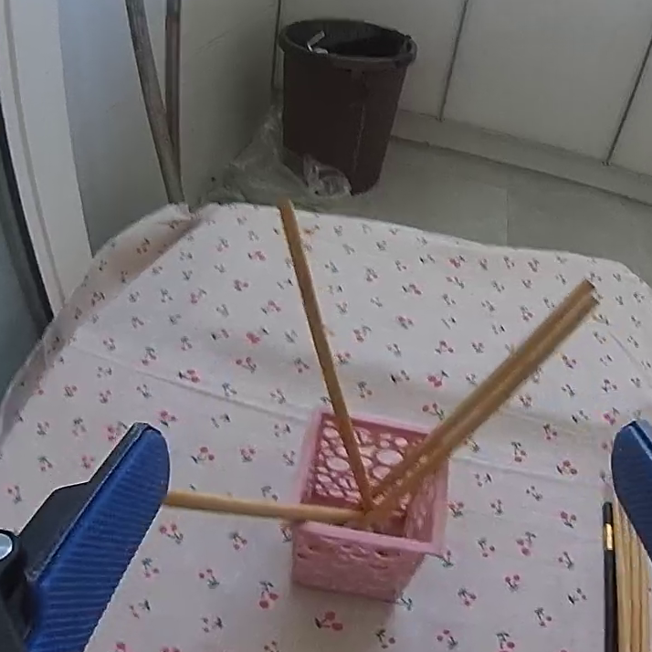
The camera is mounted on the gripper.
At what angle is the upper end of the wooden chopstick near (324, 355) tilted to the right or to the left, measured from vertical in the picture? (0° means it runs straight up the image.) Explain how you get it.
Ends: upper (283, 199); lower (370, 509)
Result: 16 degrees left

